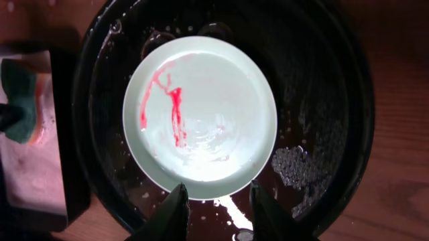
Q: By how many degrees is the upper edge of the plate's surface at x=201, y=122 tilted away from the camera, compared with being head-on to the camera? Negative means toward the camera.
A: -7
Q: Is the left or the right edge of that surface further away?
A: Left
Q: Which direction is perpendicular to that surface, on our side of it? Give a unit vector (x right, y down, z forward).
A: (-0.29, 0.11, -0.95)
